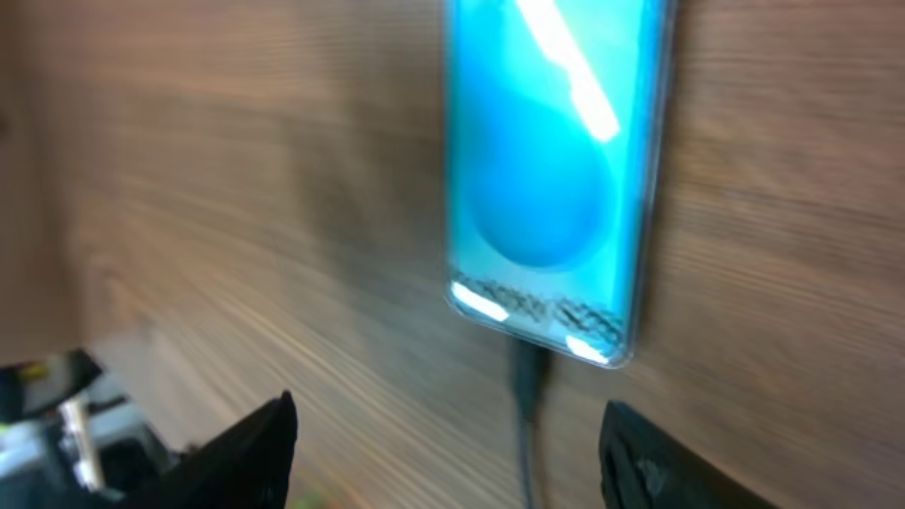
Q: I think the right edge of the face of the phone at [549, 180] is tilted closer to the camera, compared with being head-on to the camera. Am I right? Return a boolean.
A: true
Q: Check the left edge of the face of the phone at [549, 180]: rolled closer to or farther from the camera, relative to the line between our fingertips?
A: farther from the camera
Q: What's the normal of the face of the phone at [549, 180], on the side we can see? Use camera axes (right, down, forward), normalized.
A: [-0.66, 0.21, -0.72]
